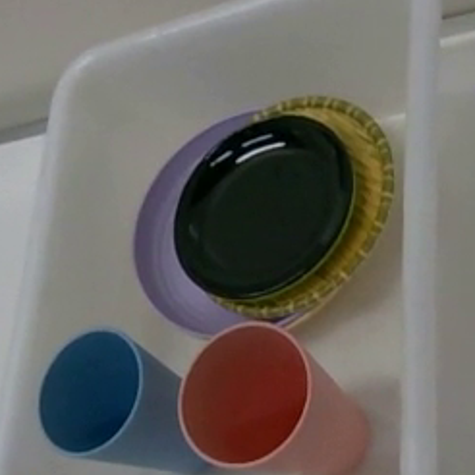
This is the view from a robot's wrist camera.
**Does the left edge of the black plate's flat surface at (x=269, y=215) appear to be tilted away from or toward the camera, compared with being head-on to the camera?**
Away

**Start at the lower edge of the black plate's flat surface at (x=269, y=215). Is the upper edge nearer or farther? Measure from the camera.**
Farther

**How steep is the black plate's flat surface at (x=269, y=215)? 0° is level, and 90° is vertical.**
1°

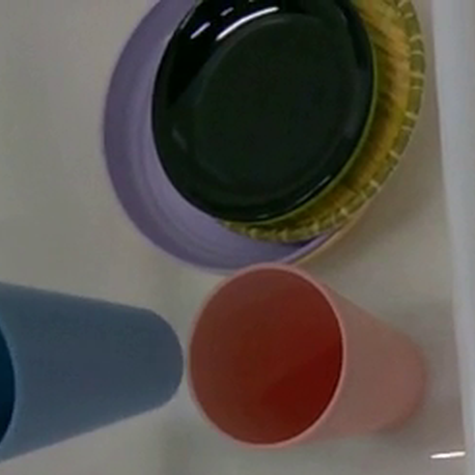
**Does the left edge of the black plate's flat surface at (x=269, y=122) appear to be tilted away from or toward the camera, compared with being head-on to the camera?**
Away

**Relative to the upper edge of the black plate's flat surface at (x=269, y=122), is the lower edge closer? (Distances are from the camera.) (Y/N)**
Y

